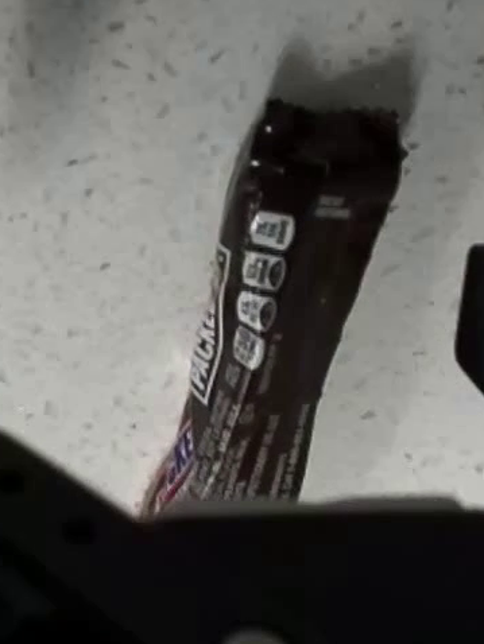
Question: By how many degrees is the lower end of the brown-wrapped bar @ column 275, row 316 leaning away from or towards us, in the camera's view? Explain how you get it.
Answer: Ends: lower column 213, row 542; upper column 334, row 97
Axis, upper to lower (right, down, forward): x=-0.24, y=0.89, z=0.39
Result: Away from us by 23 degrees

